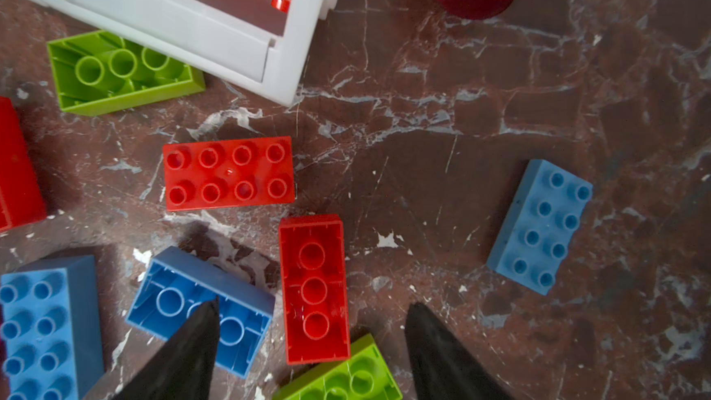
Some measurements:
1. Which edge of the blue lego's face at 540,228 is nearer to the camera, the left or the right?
left
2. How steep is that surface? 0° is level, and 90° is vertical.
1 degree
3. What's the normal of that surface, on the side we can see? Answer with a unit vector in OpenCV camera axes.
x=0.18, y=0.14, z=-0.97
